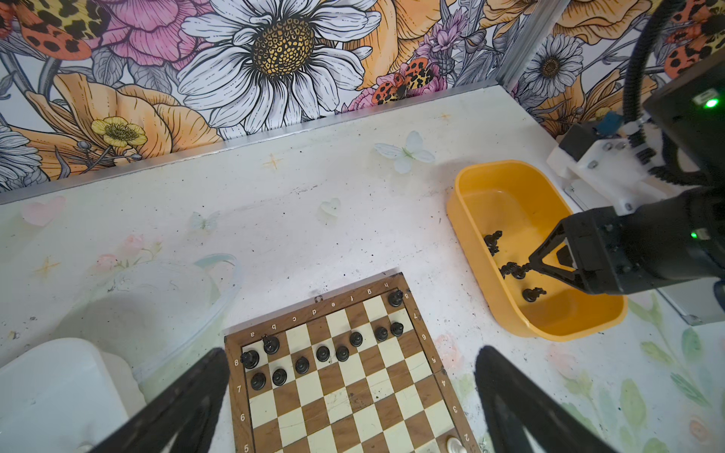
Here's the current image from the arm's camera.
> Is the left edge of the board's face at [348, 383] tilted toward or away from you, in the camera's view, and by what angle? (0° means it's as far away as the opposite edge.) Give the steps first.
Normal (right, down, forward): [0.11, -0.48, -0.87]
Result: toward me by 4°
